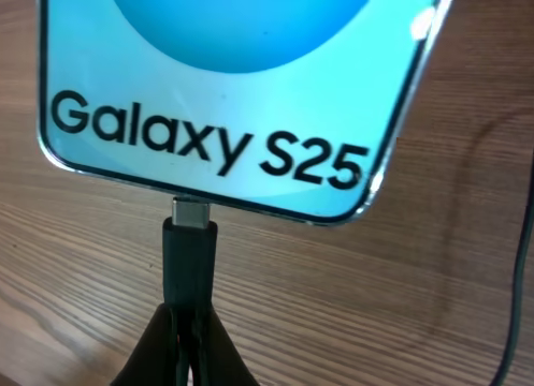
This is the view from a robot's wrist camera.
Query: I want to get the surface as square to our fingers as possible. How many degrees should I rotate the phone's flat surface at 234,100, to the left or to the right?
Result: Turn it 11° to the right.
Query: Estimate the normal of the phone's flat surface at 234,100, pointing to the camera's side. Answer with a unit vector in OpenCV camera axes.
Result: (0.01, 0.31, -0.95)
